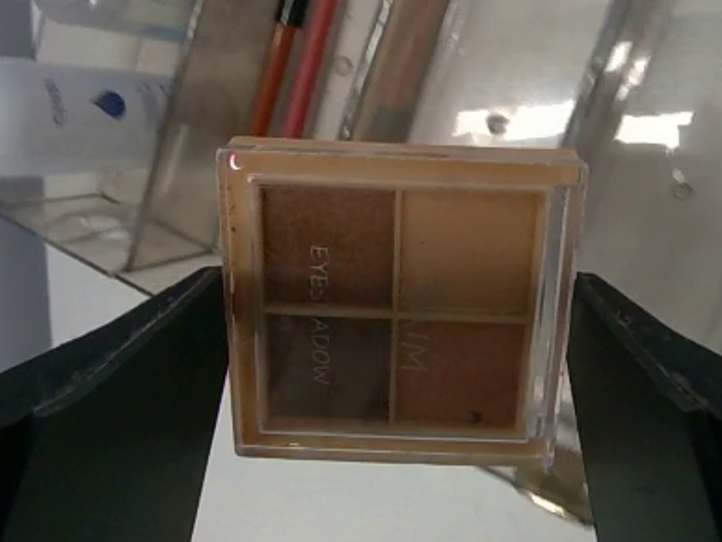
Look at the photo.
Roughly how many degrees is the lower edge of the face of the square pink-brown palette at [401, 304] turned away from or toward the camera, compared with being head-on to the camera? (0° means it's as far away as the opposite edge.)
26° away.
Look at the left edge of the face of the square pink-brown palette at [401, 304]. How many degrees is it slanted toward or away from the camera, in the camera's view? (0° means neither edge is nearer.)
3° away.
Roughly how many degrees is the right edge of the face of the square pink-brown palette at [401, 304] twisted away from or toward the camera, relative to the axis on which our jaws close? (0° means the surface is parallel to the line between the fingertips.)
0°.
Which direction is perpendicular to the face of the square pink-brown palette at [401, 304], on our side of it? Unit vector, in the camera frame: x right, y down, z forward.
[-0.09, 0.40, -0.91]
